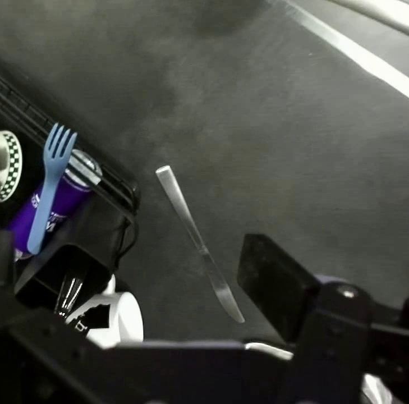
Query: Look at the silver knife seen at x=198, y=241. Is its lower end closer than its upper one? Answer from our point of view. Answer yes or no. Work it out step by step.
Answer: Ends: lower x=239, y=323; upper x=161, y=167
Axis, upper to lower (right, down, forward): x=0.39, y=0.86, z=0.33
Result: no
